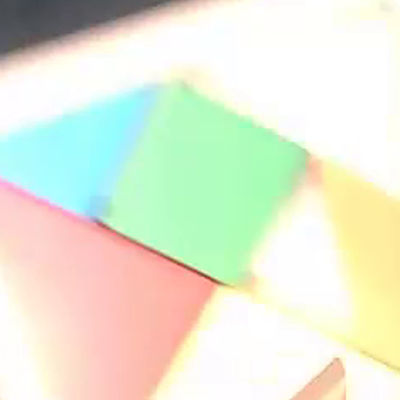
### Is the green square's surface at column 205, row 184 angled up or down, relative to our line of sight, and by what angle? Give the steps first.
Normal (right, down, forward): x=-0.02, y=0.08, z=-1.00
Result: 4° down.

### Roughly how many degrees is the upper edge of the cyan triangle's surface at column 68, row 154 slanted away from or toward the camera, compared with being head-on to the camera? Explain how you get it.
Normal (right, down, forward): x=-0.04, y=0.10, z=-0.99
Result: 3° toward.

